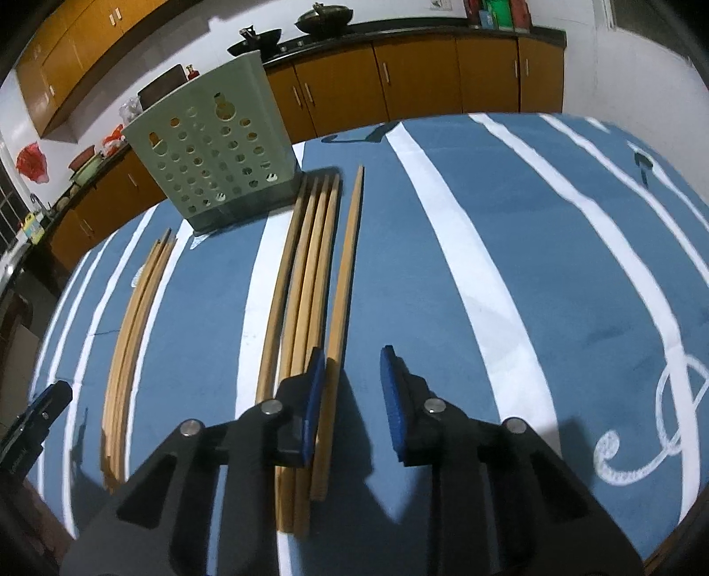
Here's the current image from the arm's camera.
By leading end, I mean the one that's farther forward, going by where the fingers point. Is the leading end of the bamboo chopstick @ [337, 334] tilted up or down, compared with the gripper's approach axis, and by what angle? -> 39 degrees up
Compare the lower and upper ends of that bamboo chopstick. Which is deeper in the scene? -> upper
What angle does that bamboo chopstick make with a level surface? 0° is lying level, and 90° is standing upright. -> 1 degree
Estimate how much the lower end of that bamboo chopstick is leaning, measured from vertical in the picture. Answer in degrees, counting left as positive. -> 7
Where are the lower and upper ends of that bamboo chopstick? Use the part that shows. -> [317, 500] and [360, 165]
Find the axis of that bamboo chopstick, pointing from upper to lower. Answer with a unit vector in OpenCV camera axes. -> (-0.08, 0.80, -0.60)
